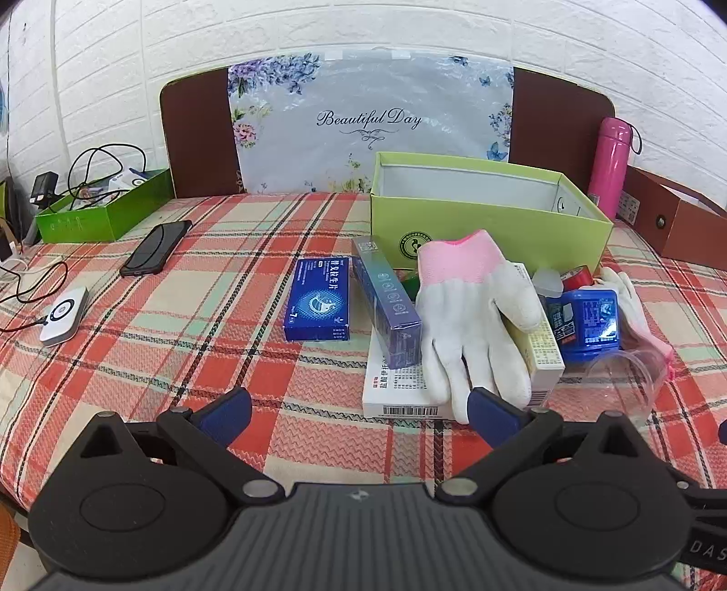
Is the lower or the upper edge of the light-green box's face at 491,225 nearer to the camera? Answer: the upper edge
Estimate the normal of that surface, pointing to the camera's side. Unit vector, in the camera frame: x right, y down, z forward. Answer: [-0.08, 0.65, -0.76]
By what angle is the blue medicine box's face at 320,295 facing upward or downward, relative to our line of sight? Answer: 52 degrees upward
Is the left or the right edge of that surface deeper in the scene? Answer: the left edge
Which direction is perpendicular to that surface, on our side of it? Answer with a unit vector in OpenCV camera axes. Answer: [-0.07, -0.78, -0.62]
